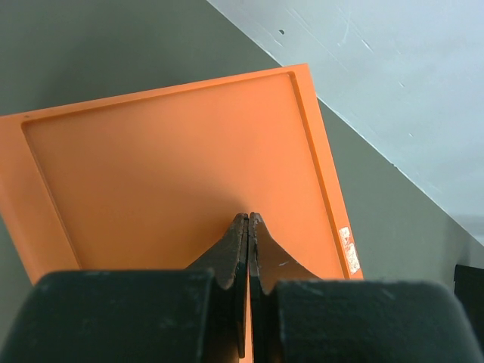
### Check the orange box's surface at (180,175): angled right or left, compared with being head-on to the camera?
Right

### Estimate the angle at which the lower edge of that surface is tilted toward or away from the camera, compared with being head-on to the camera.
4° toward the camera

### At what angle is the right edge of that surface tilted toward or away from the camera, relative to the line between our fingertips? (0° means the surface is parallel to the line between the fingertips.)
25° away from the camera

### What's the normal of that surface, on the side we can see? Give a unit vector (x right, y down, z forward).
[0.39, -0.05, -0.92]

